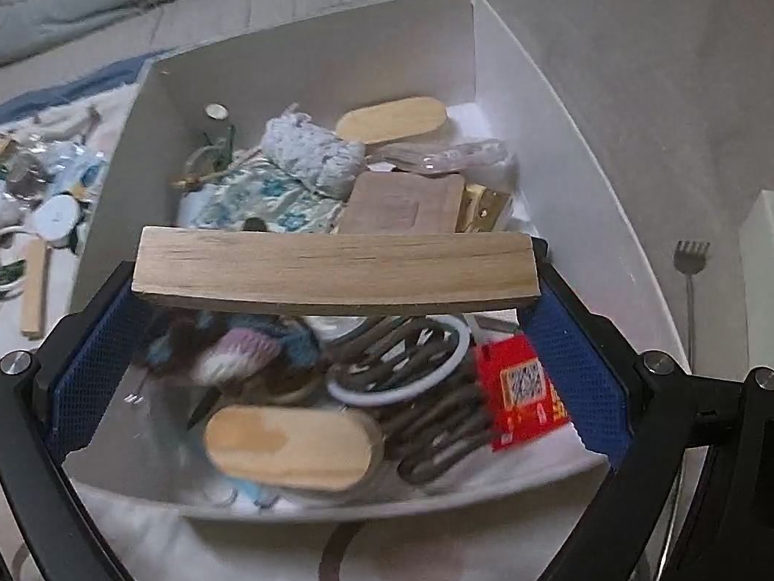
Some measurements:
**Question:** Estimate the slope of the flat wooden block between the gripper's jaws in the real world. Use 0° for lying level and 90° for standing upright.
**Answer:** 11 deg

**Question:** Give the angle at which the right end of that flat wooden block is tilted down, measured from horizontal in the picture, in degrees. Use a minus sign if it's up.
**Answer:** 2

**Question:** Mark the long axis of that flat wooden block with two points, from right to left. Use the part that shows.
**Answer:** 537,272 and 133,261

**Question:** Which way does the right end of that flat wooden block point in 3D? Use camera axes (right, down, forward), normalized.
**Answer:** (1.00, 0.01, 0.09)

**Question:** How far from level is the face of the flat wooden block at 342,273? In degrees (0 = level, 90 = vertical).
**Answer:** 13 deg

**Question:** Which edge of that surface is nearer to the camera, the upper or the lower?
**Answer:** lower

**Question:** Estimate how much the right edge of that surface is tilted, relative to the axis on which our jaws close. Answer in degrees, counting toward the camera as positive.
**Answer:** 1

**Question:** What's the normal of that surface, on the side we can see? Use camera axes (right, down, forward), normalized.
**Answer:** (0.08, -0.30, -0.95)

